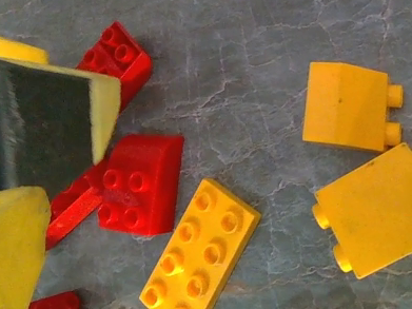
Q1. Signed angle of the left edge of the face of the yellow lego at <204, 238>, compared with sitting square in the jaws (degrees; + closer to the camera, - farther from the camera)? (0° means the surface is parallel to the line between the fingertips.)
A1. -22

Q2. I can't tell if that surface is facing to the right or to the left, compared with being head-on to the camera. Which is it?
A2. left

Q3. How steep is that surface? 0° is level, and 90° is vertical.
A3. 1°

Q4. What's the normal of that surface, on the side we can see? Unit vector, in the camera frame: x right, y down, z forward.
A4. x=-0.48, y=-0.07, z=-0.87

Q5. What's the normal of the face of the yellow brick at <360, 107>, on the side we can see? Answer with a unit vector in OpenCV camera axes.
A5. x=0.26, y=0.04, z=-0.97

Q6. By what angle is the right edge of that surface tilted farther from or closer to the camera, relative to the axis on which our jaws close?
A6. 22° farther

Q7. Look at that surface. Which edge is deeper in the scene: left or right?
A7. right

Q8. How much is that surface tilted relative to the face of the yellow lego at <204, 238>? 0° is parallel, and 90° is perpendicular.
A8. 44°

